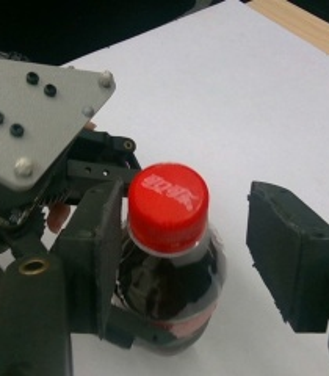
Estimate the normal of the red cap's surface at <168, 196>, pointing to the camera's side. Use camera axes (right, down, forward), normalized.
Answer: x=0.06, y=-0.57, z=-0.82
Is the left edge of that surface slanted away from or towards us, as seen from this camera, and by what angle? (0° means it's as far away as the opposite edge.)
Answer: 4 degrees towards us
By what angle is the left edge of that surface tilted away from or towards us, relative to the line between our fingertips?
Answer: 2 degrees towards us
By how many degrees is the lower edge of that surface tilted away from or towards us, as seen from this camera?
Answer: 34 degrees towards us
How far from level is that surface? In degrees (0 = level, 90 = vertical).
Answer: 4 degrees
